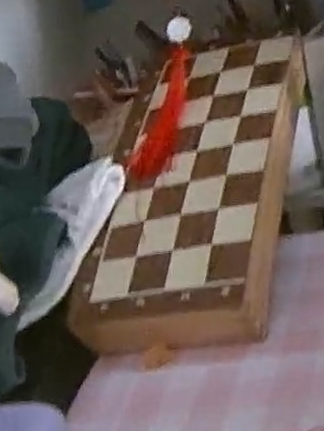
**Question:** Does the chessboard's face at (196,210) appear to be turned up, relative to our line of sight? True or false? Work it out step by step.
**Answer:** Normal (right, down, forward): x=-0.42, y=-0.61, z=-0.67
Result: true

